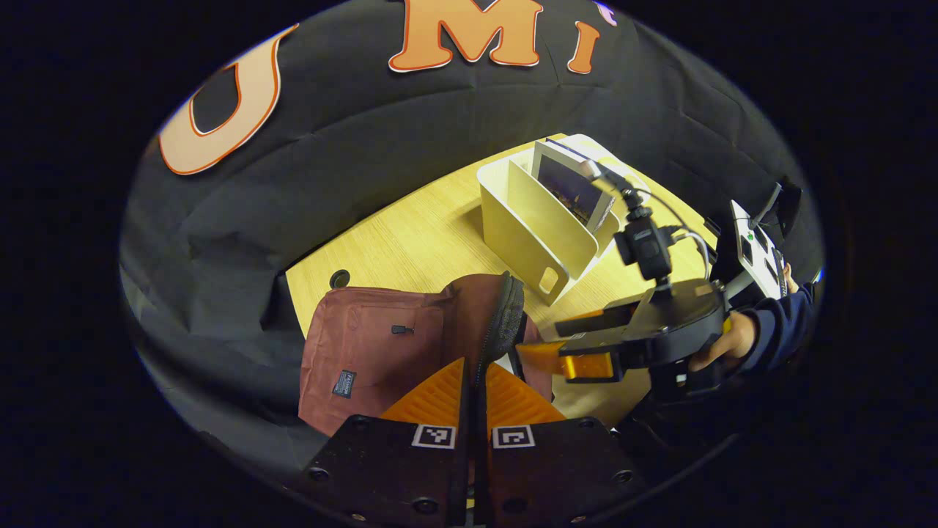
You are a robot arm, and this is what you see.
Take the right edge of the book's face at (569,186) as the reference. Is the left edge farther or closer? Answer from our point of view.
farther
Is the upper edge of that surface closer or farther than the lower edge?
closer
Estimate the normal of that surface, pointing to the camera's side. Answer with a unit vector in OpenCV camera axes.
[-0.84, 0.48, -0.25]
